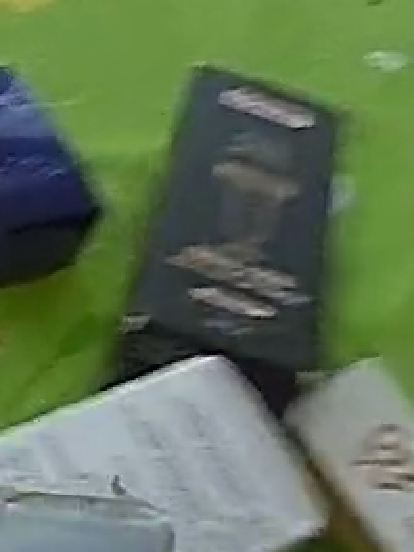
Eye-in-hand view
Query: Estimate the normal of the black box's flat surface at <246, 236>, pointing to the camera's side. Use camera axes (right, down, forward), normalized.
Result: (0.30, -0.61, -0.73)
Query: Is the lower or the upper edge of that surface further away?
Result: upper
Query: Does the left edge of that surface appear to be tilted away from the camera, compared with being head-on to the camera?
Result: no
